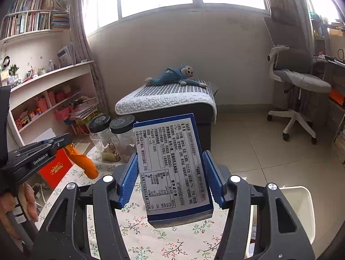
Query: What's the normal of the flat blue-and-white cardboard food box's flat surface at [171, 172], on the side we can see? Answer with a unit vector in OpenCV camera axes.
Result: x=-0.02, y=-0.34, z=-0.94
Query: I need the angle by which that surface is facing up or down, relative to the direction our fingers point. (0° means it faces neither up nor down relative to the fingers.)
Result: up by 38 degrees
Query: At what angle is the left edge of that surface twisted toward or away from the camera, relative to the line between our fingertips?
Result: away from the camera by 1 degree
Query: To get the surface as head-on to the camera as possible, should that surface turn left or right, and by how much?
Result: turn it right by 2 degrees
